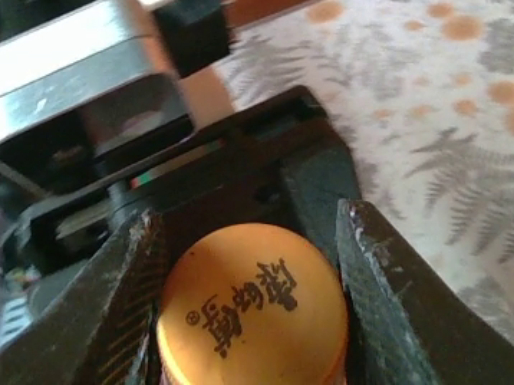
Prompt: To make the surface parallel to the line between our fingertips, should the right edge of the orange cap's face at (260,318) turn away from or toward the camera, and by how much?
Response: turn it away from the camera by 3°

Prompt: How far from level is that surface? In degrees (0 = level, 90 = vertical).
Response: 20°

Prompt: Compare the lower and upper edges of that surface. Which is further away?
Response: upper

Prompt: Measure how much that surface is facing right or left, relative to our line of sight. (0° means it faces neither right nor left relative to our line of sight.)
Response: left by 3°

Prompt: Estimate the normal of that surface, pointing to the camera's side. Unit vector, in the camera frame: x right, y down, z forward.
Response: [-0.05, -0.39, -0.92]

